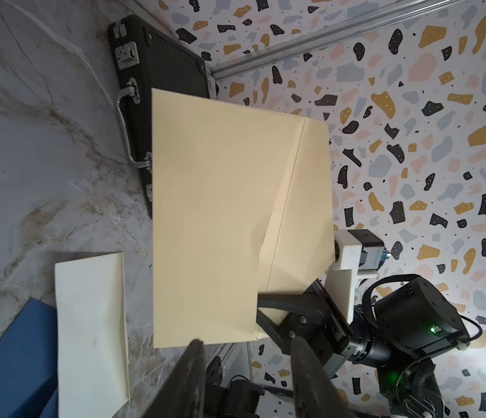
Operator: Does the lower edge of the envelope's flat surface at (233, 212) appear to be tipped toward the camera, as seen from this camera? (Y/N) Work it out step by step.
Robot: Normal (right, down, forward): x=0.19, y=0.30, z=-0.94
Result: N
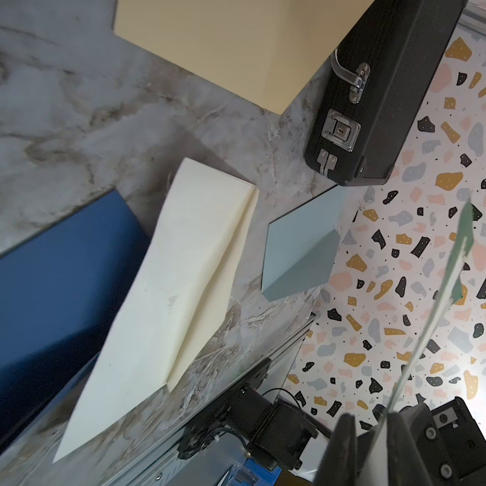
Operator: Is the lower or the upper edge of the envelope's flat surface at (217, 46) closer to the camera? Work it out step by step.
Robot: Normal (right, down, forward): x=0.72, y=0.47, z=-0.51
Result: upper
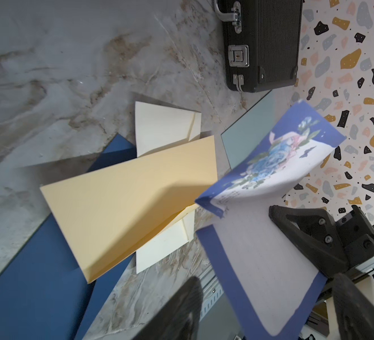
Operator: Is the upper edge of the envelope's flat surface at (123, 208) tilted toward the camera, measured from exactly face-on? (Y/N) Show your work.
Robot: Normal (right, down, forward): x=0.66, y=0.16, z=-0.73
Result: Y
